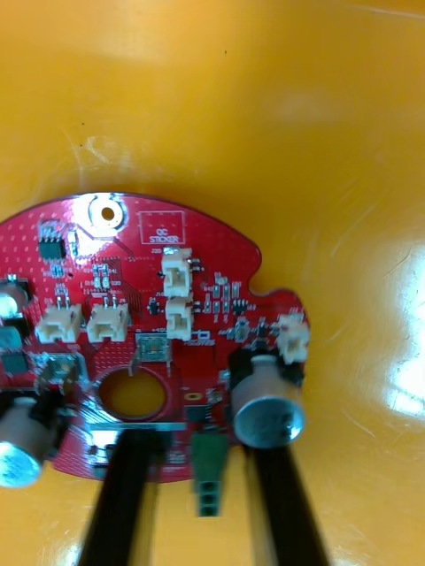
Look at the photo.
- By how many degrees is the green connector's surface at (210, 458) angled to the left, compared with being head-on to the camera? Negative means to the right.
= 0
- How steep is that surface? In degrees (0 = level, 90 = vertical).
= 34°
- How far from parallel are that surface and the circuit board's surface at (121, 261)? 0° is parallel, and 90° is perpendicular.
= 42°
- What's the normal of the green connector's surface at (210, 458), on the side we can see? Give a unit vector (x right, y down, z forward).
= x=0.00, y=-0.29, z=-0.96
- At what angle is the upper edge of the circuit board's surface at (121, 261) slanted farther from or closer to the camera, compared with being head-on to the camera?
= 22° closer
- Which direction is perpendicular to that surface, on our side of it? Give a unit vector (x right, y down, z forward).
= x=0.07, y=0.42, z=-0.90
